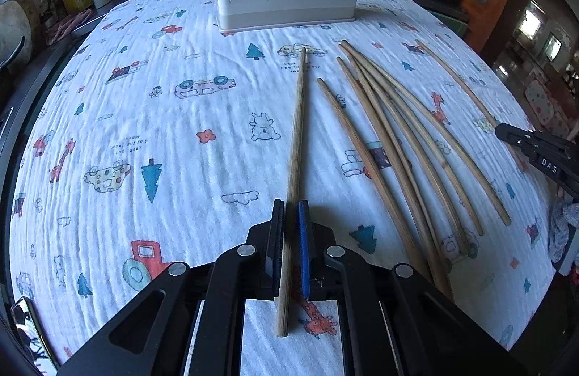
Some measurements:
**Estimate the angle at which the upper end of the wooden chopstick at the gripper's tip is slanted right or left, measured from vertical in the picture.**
5° right.

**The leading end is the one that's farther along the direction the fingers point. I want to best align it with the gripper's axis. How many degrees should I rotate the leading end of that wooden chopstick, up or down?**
Turn it 42° down.

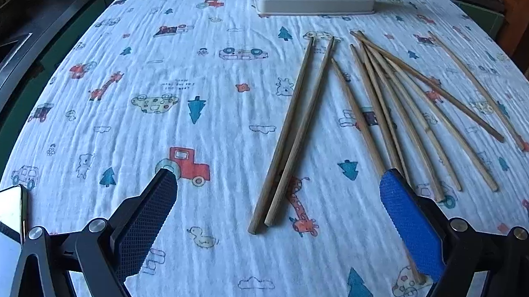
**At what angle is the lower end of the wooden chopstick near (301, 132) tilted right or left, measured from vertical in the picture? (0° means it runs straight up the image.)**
19° left.

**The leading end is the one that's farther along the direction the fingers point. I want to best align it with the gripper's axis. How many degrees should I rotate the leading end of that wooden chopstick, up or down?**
Turn it 31° down.

